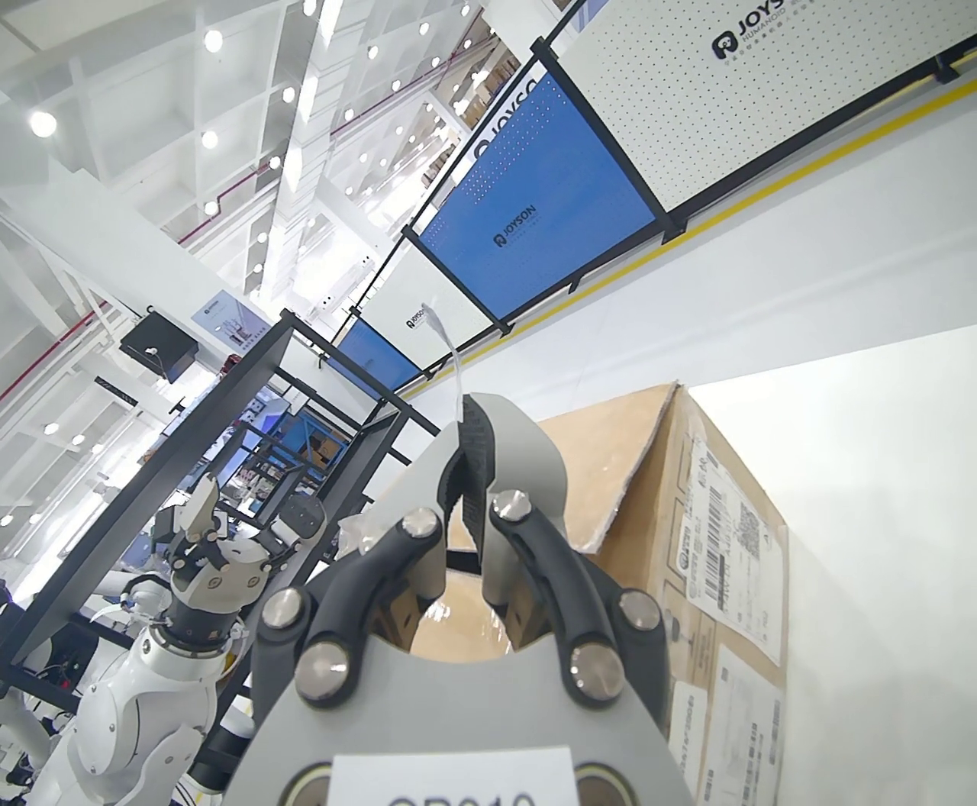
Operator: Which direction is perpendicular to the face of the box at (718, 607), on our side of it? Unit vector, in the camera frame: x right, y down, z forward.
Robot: x=0.60, y=-0.23, z=-0.77
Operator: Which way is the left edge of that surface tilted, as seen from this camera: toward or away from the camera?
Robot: Toward the camera.
